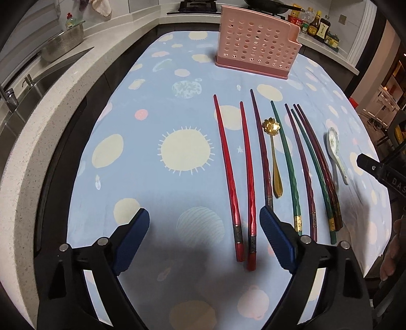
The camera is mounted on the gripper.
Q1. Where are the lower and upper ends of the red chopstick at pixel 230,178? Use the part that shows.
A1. 240,261 and 214,94

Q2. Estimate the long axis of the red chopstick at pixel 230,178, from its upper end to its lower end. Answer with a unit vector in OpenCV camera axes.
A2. [0.08, 0.89, -0.45]

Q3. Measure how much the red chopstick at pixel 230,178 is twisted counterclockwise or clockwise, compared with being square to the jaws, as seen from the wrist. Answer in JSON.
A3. {"direction": "CCW", "degrees": 6}

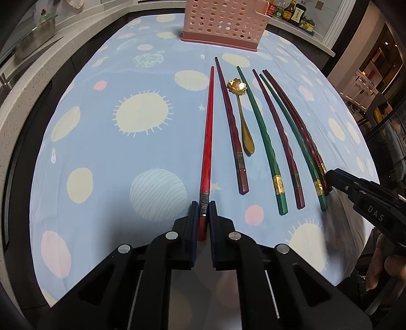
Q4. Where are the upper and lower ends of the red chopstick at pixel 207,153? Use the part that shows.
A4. 212,66 and 201,240

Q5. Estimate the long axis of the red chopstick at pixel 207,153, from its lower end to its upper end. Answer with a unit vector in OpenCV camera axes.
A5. [0.07, -0.90, 0.43]

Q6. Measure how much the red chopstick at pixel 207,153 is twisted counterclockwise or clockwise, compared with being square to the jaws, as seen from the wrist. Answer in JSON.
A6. {"direction": "CW", "degrees": 5}

